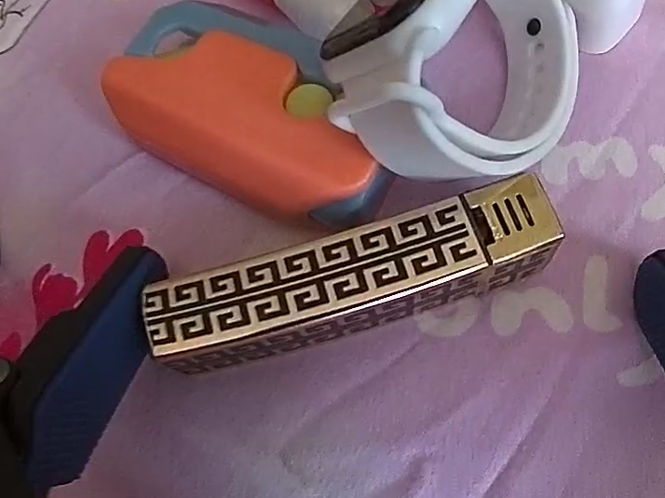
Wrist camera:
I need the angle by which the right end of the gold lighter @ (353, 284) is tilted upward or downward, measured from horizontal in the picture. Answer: 17 degrees upward
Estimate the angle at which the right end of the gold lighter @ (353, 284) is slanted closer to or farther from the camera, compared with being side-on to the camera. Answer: 1 degree closer to the camera
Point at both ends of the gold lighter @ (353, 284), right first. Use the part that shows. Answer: (556, 213) and (146, 337)
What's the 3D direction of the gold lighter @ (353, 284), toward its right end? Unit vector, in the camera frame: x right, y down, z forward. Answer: [0.96, -0.29, -0.03]
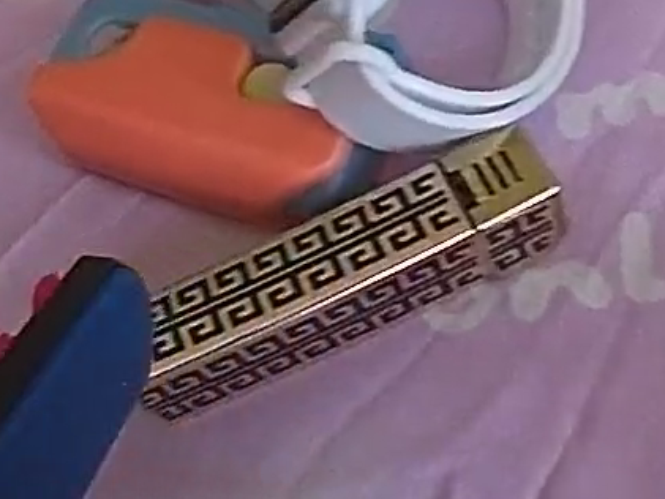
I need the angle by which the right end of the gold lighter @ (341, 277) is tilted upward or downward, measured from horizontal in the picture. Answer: 26 degrees upward
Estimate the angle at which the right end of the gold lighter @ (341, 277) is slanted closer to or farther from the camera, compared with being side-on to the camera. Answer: 4 degrees closer to the camera
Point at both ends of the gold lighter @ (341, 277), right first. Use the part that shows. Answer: (550, 169) and (130, 377)
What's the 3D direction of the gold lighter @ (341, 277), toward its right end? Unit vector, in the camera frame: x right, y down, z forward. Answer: [0.89, -0.45, -0.07]
